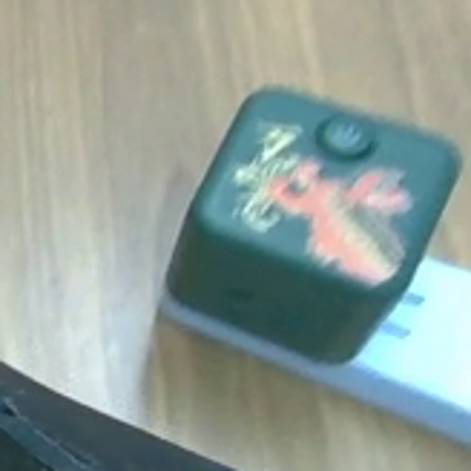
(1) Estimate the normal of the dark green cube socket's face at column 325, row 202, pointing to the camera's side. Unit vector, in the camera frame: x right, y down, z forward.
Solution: (0.17, -0.45, -0.88)
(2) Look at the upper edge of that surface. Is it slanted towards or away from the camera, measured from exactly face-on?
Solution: Away from the camera
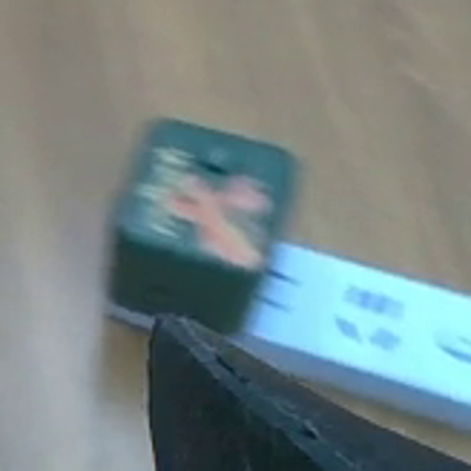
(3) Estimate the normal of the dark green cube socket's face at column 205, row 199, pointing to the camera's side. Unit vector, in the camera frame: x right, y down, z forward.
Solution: (0.15, -0.47, -0.87)
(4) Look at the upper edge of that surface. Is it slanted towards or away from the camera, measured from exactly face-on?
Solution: Away from the camera
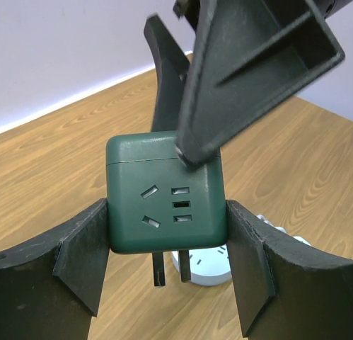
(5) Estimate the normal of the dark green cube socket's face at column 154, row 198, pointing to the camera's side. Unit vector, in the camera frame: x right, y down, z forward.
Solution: (-0.02, -0.18, -0.98)
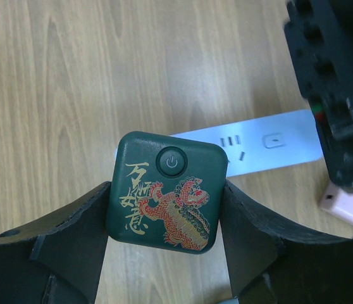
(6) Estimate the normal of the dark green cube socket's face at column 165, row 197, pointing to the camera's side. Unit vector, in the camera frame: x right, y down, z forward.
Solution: (0.05, -0.05, -1.00)
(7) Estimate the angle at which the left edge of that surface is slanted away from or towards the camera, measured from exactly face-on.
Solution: 0°
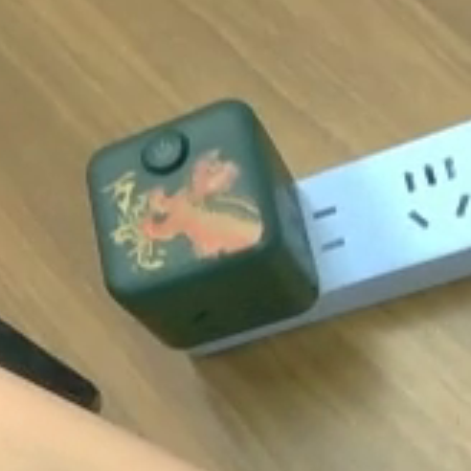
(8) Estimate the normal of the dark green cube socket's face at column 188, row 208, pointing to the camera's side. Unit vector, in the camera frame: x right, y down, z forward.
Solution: (-0.29, -0.38, -0.88)
